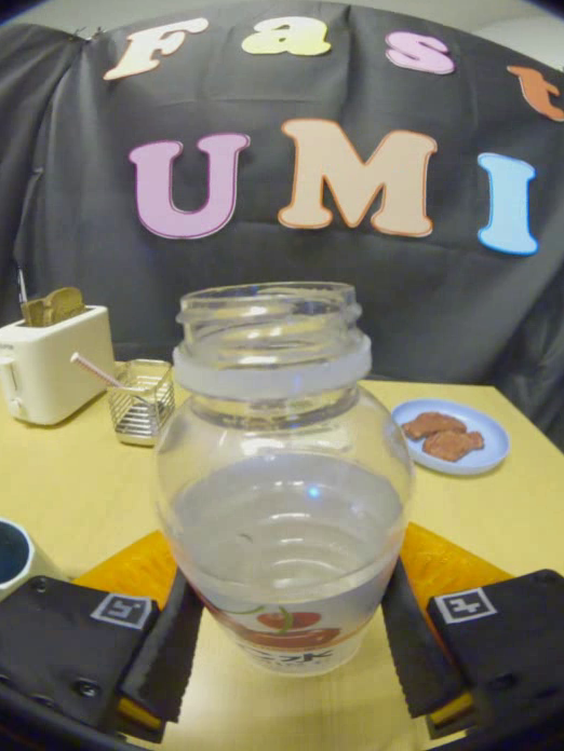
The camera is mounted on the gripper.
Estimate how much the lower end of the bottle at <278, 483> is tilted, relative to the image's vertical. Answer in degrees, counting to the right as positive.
3
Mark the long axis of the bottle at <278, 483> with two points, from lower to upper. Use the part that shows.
<294, 676> and <270, 283>
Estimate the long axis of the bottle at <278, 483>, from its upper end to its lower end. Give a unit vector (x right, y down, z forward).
(0.04, 1.00, -0.03)
